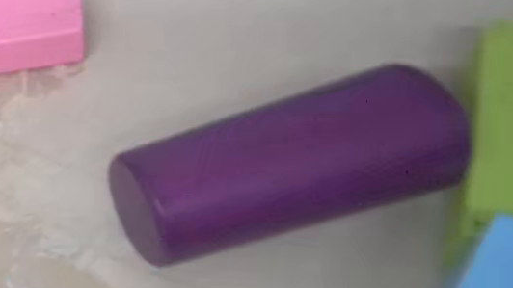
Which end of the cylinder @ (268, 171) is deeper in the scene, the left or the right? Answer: Right
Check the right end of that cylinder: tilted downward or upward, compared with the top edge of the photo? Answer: Up
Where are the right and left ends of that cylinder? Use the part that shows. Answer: (462, 107) and (120, 220)
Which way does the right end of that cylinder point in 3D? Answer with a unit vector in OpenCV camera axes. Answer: x=0.85, y=-0.33, z=0.41
